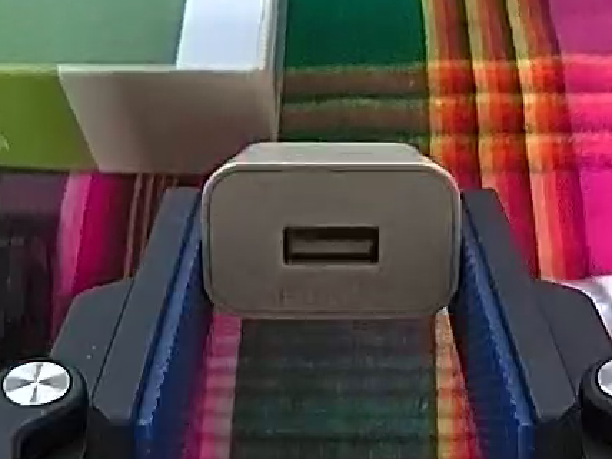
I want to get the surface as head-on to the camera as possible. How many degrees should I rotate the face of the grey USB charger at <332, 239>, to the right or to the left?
0 degrees
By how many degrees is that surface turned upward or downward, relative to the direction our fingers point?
17 degrees up
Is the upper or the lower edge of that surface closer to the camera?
upper
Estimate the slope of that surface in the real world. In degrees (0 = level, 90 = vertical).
41 degrees
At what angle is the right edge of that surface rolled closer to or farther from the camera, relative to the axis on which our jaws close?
1 degree closer
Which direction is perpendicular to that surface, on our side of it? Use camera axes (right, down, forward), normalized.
x=-0.03, y=0.22, z=-0.97
